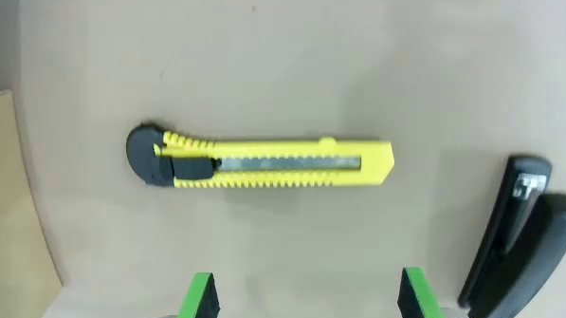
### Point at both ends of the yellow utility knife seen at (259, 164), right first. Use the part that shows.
(393, 167) and (125, 162)

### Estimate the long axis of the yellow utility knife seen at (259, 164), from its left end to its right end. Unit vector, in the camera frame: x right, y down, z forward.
[1.00, 0.02, -0.02]

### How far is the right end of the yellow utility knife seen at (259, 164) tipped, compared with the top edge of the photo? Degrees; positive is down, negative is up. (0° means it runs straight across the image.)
1

